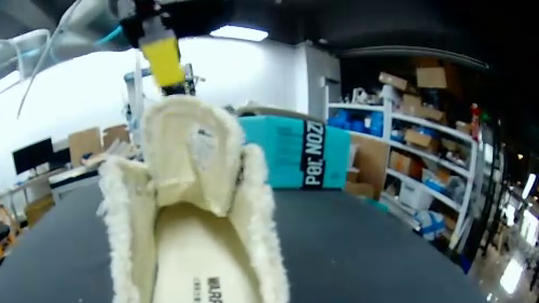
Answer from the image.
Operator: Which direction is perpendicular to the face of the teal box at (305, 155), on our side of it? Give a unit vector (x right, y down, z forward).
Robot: x=0.47, y=0.12, z=-0.88
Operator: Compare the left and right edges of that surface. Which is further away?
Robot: Right
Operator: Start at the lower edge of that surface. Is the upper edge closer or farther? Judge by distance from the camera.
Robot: Closer
